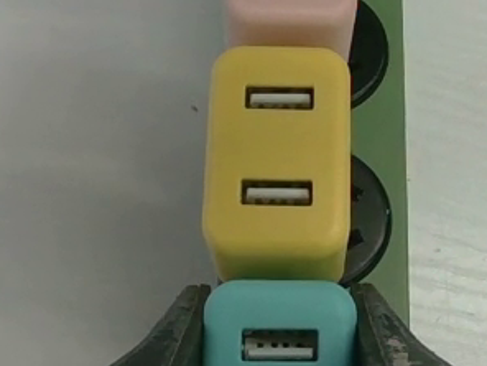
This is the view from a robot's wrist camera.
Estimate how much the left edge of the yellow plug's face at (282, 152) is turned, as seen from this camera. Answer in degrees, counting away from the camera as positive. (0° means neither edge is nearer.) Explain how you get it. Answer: Normal (right, down, forward): x=-0.05, y=-0.31, z=-0.95
Result: 0
